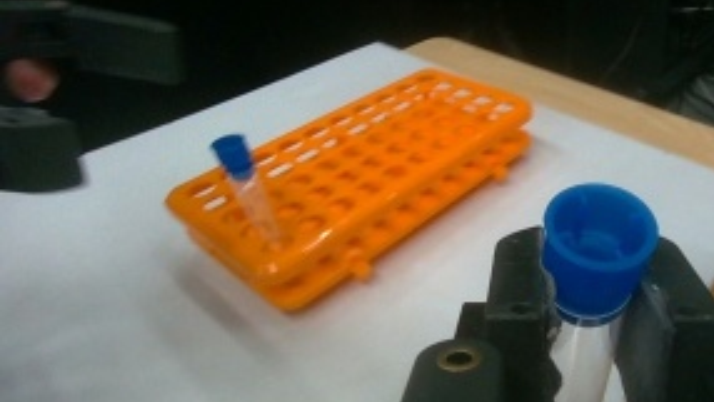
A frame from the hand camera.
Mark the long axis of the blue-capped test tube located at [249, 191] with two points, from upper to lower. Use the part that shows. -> [224, 136] and [272, 242]
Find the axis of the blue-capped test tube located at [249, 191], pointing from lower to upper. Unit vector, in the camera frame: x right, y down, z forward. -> (-0.20, -0.78, -0.60)
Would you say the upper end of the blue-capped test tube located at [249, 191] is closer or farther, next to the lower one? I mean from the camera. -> Closer.
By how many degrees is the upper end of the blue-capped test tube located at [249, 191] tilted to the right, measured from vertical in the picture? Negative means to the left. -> -24
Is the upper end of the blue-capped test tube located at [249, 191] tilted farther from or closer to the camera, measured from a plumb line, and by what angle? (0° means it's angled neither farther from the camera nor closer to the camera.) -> 2 degrees closer to the camera.
